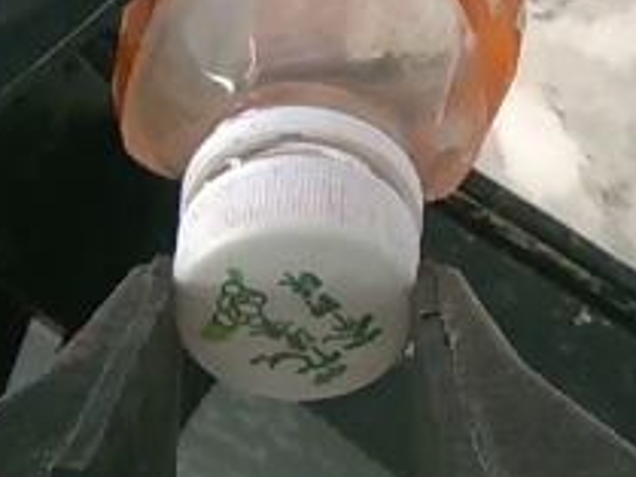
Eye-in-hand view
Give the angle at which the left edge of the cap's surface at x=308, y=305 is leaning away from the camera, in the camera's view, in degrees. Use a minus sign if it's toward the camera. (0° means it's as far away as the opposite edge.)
-2
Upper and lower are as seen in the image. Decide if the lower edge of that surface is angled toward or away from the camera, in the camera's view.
Away
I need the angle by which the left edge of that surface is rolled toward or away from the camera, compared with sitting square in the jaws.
Toward by 3 deg
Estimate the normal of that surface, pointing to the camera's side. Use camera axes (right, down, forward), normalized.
[0.03, 0.52, -0.85]
